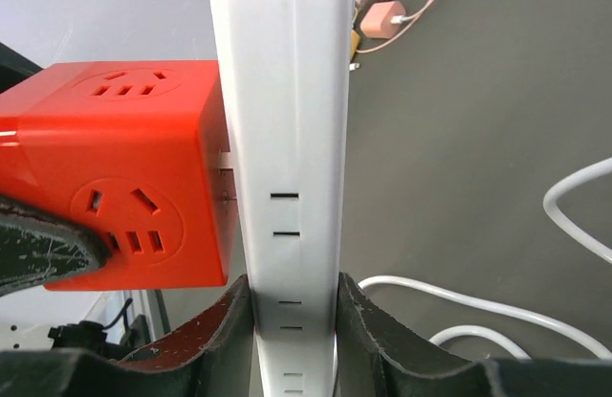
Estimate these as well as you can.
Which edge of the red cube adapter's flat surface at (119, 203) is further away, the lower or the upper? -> Lower
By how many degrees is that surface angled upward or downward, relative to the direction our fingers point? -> 14° up
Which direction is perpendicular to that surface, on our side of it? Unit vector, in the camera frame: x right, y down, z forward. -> [0.10, 0.51, -0.85]
